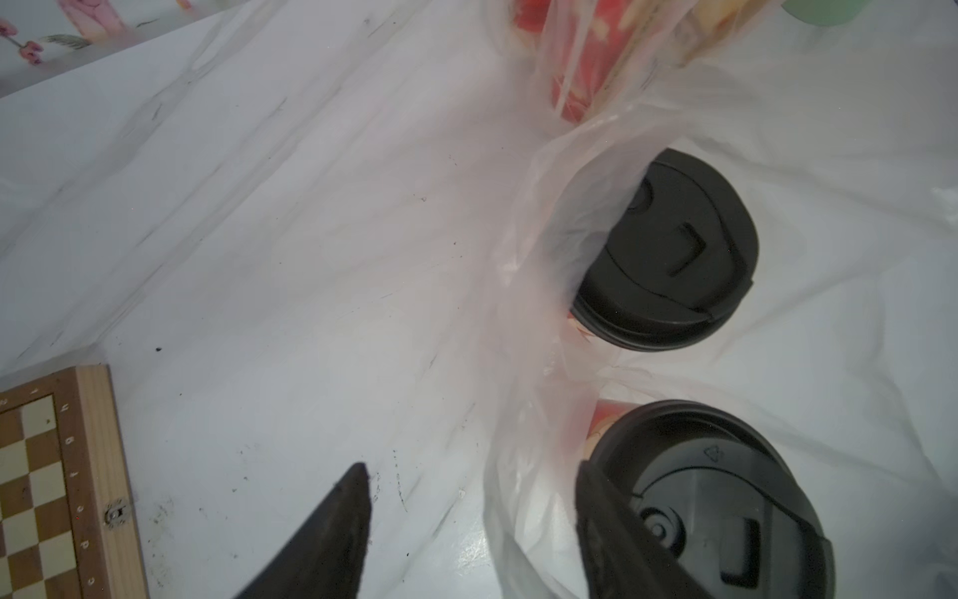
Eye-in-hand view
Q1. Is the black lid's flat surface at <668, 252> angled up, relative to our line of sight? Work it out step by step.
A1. Normal (right, down, forward): (-0.03, -0.21, -0.98)
Result: Yes

